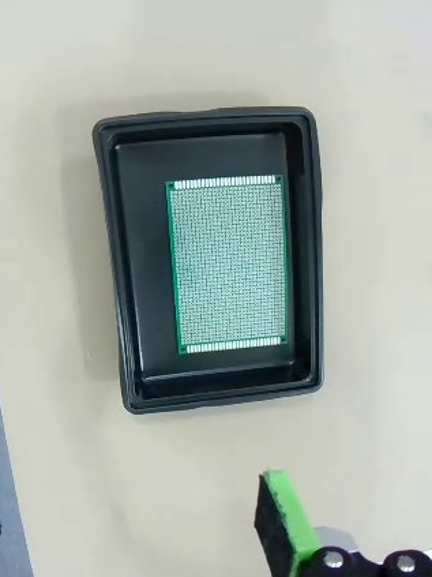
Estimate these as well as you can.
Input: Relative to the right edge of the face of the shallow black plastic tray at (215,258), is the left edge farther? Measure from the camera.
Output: no
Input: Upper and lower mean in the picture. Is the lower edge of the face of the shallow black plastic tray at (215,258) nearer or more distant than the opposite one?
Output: more distant
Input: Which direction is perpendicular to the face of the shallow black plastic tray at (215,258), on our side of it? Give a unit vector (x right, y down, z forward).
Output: [0.18, 0.20, -0.96]
